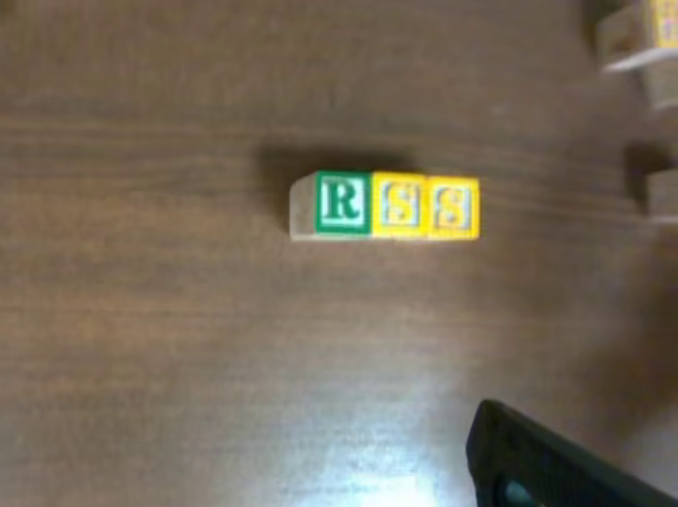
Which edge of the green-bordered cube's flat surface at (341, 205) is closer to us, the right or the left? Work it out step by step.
Normal (right, down, forward): (0.47, -0.05, -0.88)
Result: The left edge
